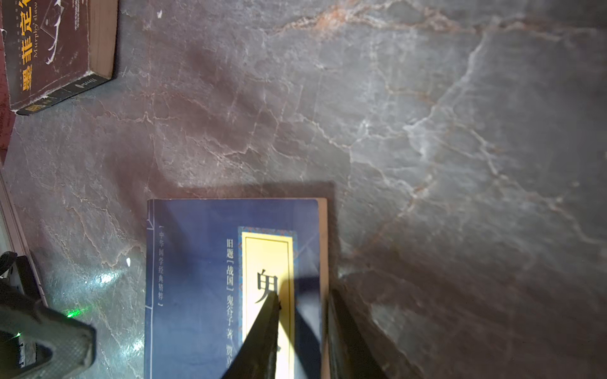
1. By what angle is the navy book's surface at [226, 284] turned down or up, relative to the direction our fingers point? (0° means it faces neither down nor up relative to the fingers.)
Up by 28°.
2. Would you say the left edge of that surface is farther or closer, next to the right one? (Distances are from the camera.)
Farther.
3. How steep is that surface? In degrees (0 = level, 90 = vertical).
1°.
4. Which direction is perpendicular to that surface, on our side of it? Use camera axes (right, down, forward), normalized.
[-0.43, -0.01, -0.90]
